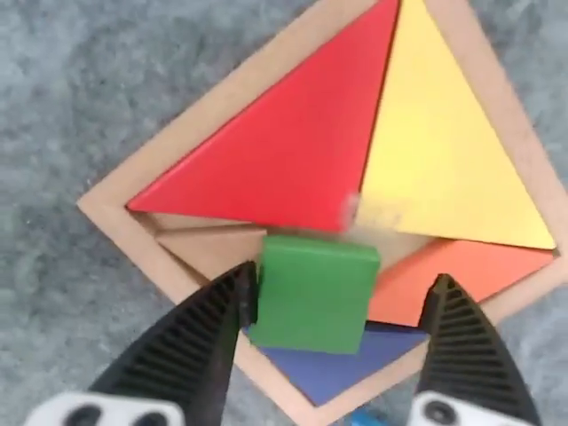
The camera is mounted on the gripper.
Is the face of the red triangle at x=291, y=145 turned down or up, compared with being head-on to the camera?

down

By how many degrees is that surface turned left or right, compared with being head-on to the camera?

3 degrees right

